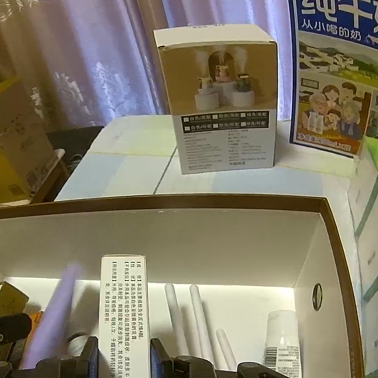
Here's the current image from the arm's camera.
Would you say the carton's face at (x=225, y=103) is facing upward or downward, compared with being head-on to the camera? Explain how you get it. Normal (right, down, forward): x=0.08, y=0.65, z=-0.76
Result: down
